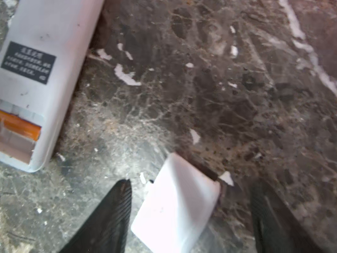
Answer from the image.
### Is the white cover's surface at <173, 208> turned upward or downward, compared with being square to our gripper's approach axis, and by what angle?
up by 38 deg

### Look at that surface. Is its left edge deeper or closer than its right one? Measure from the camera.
deeper

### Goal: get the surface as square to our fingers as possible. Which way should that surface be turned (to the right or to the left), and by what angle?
turn it right by 16 deg

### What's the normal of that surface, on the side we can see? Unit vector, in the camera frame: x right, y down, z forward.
(-0.30, 0.05, -0.95)

